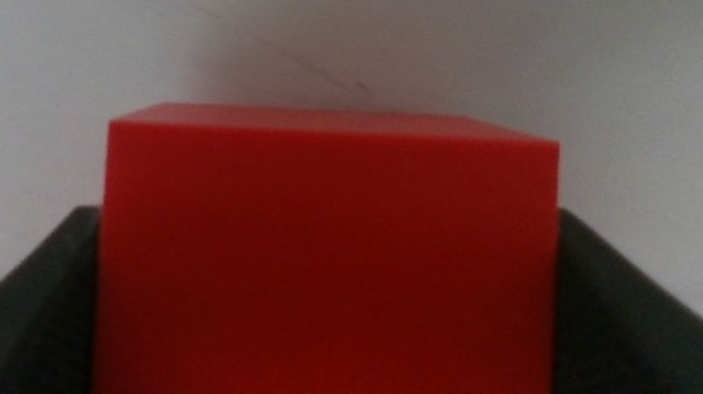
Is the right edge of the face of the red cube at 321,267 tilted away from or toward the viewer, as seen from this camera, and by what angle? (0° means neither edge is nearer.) 4° away.
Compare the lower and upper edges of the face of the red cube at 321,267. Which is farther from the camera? Lower.
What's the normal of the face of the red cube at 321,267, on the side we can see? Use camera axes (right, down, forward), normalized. [0.10, 0.07, -0.99]
